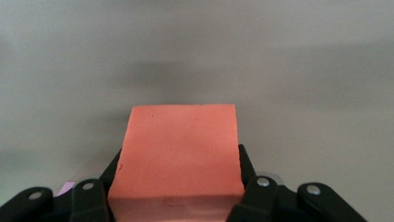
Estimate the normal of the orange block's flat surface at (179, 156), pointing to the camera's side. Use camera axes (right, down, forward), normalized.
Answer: x=0.00, y=-0.74, z=-0.67
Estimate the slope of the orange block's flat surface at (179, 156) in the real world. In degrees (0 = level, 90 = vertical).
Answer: 82 degrees.
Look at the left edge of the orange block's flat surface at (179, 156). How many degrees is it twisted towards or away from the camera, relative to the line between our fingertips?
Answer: Towards the camera by 1 degree.
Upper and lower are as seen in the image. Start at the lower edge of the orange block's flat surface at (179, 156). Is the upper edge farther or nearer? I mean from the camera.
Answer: Farther.
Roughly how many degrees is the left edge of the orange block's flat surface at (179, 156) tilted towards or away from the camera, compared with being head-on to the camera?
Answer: Away from the camera by 3 degrees.
